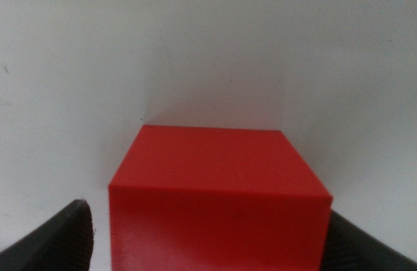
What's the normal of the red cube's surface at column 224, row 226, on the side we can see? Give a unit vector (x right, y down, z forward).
x=0.07, y=0.31, z=-0.95
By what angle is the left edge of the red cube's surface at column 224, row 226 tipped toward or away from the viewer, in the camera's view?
toward the viewer by 7°
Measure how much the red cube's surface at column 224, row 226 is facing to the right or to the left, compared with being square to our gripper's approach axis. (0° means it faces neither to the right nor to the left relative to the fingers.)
to the left by 1°
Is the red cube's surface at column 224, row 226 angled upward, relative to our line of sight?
no
